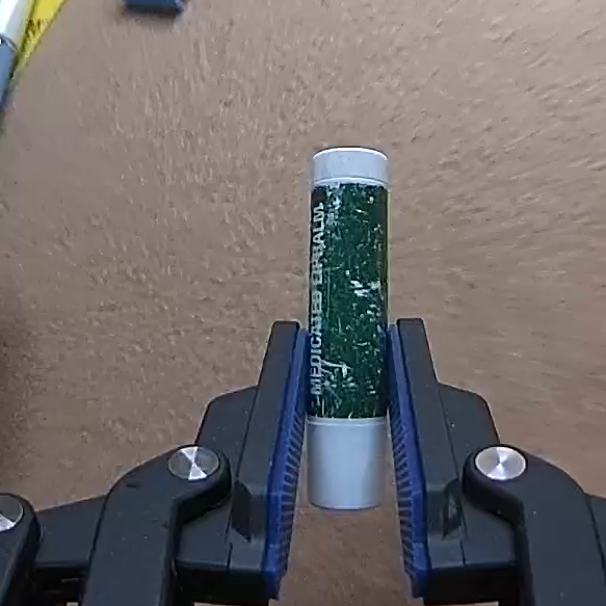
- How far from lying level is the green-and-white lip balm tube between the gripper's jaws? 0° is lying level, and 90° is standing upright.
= 3 degrees.
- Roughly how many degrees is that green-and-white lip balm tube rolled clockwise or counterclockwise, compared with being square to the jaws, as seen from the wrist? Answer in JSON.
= {"direction": "CW", "degrees": 2}
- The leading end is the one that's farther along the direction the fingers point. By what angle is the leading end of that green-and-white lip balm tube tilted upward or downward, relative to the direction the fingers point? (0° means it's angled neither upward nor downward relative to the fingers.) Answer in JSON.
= {"direction": "up", "degrees": 58}
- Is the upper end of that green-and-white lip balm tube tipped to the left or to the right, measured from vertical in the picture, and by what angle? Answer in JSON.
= {"direction": "right", "degrees": 2}
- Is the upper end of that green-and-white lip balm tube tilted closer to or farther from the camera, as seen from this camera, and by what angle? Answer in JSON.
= {"direction": "farther", "degrees": 4}
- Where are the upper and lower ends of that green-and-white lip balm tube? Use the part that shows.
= (354, 146) and (345, 511)
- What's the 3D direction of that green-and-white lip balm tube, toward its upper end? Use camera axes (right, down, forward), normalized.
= x=0.04, y=-0.99, z=0.10
